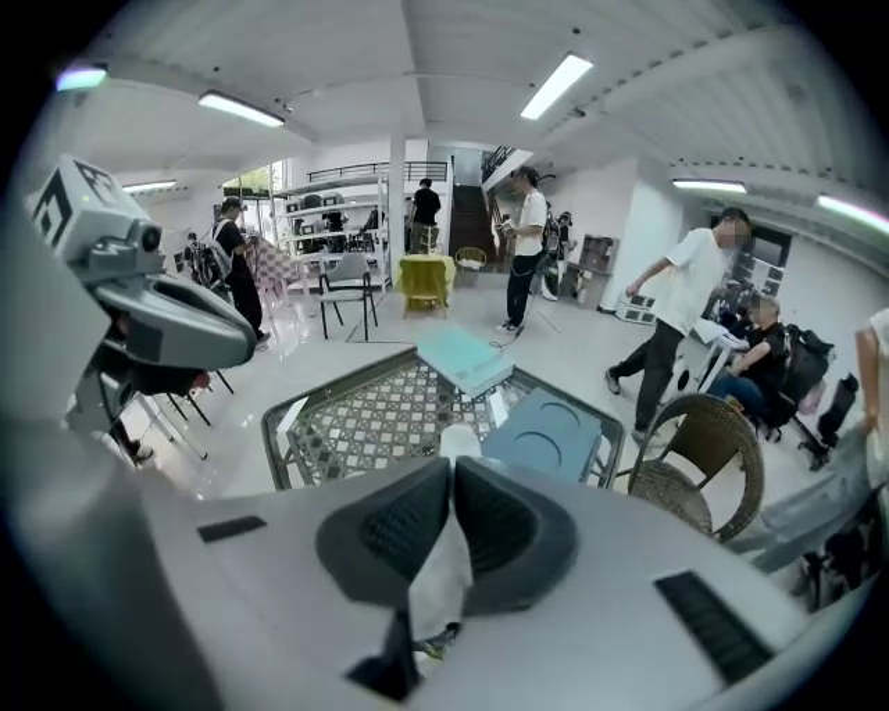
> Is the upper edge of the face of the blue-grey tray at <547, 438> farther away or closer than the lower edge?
farther away
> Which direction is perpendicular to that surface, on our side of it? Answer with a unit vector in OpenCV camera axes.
x=0.04, y=-0.83, z=-0.56
